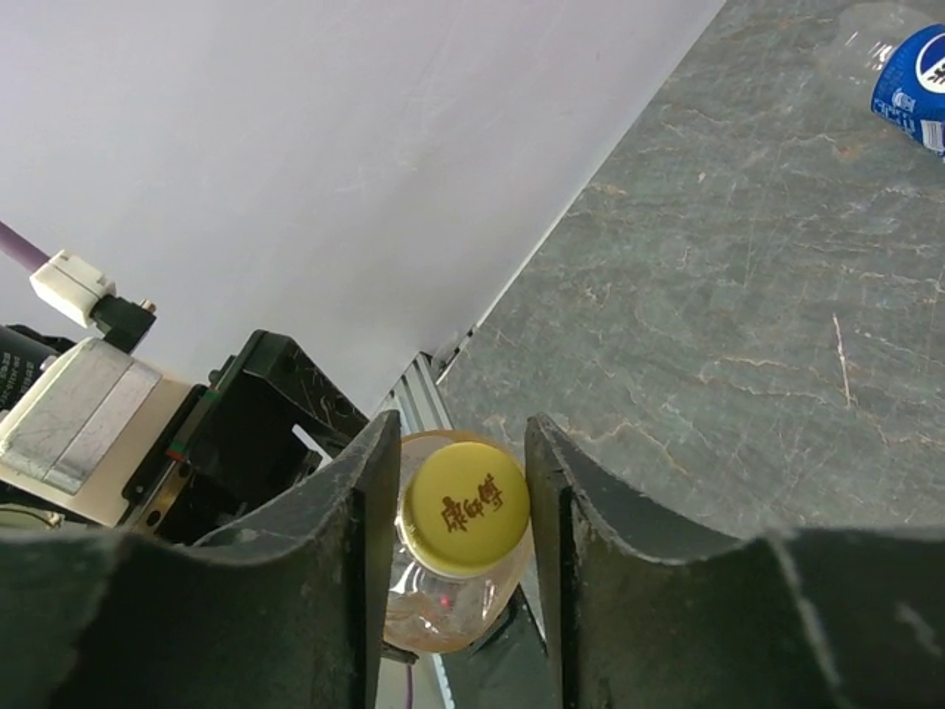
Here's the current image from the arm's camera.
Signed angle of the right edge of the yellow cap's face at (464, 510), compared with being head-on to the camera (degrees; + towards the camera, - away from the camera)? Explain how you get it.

Normal (right, down, forward): (0.07, -0.38, -0.92)
Result: -3

